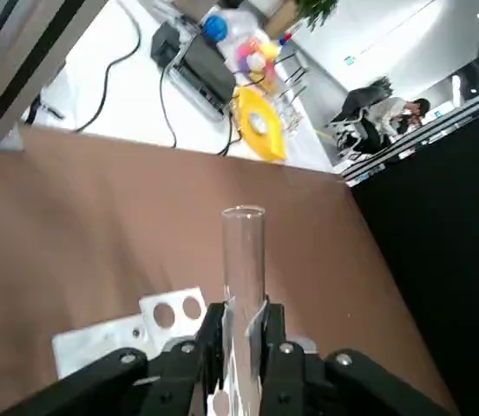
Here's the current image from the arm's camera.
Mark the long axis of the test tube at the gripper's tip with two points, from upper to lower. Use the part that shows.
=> (x=247, y=205) and (x=240, y=415)
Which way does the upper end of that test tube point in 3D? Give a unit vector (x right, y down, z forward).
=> [0.03, -1.00, -0.06]
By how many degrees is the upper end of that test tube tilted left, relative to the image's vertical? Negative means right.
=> -2
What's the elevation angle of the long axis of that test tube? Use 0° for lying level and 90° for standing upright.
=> 30°
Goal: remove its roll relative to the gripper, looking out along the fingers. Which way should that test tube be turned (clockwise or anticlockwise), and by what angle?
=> turn it anticlockwise by 3°
